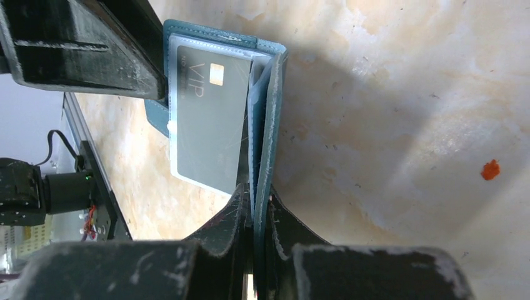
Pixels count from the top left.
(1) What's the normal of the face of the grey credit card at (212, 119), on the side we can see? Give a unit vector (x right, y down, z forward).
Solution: [-0.42, 0.39, -0.82]
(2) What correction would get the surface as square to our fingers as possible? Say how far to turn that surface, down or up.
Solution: turn it down by 24°
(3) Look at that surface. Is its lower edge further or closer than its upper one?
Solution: further
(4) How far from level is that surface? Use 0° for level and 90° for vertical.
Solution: 26°
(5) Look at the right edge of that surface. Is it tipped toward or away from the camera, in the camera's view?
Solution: toward the camera
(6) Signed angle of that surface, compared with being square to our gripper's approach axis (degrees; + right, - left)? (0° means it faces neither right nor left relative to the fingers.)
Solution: -28
